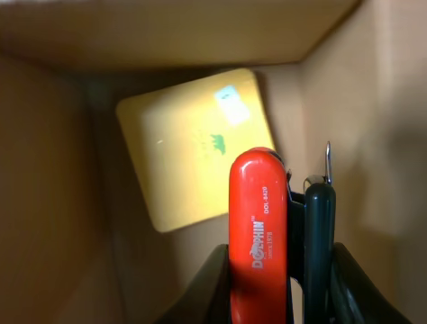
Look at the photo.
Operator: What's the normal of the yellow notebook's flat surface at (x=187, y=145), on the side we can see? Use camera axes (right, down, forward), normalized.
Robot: x=-0.09, y=0.09, z=-0.99
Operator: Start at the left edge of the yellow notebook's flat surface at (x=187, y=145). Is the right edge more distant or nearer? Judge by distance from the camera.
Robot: nearer
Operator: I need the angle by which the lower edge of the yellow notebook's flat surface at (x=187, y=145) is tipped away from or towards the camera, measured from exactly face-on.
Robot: 2° away
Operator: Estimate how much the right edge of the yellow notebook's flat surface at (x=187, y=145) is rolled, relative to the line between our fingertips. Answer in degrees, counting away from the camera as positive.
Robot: 7
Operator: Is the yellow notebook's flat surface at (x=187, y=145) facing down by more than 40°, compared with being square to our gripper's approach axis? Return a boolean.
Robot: false
